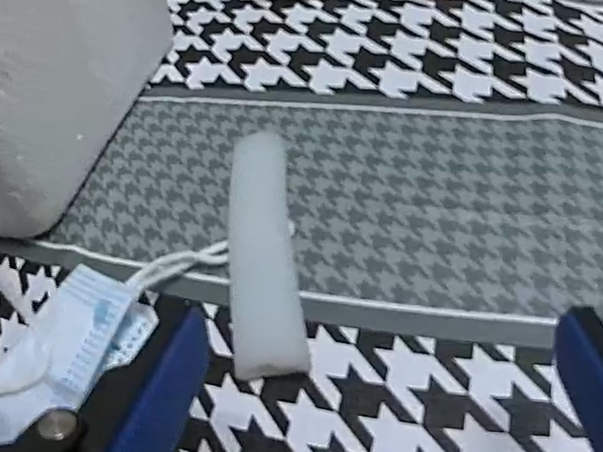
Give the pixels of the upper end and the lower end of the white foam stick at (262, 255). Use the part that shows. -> (254, 131) and (273, 378)
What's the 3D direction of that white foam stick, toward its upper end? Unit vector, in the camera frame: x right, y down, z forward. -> x=-0.10, y=-0.78, z=0.62
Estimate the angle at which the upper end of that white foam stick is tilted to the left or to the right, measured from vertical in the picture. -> 4° left
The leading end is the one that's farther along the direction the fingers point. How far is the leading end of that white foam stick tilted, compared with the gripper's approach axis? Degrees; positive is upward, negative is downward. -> 31
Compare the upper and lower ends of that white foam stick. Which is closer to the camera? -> Lower
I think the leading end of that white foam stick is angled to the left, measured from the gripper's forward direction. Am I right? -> Yes
